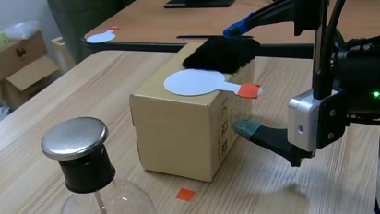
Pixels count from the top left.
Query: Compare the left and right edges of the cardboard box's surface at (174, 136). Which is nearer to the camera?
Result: Right
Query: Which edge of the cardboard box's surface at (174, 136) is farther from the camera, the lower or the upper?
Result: Lower
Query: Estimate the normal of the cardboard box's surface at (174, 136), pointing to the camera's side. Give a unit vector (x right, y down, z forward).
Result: (-0.40, 0.42, -0.82)
